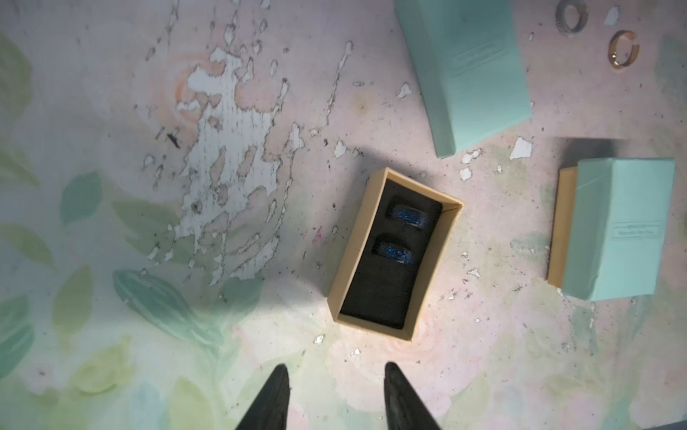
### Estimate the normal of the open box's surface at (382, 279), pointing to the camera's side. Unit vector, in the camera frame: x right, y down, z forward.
[0.24, 0.07, -0.97]

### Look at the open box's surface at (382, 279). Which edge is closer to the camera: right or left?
Left.

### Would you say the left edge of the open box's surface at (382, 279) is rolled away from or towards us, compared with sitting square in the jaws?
Towards.

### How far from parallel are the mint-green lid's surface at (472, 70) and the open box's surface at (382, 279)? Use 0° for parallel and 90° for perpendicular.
4 degrees.

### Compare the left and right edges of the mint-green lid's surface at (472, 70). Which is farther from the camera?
Right.

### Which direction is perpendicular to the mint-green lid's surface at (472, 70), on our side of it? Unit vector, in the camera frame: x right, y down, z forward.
[0.20, 0.11, -0.97]

